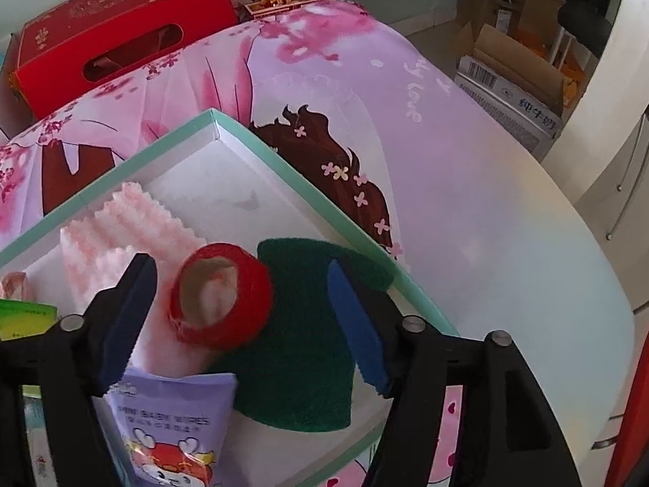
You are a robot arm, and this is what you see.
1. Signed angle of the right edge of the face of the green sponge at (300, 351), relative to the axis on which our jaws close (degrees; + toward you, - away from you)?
9
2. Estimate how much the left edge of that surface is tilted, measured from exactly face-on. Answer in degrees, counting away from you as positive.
-2
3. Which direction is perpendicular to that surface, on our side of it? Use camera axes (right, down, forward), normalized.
(0.08, -0.38, -0.92)
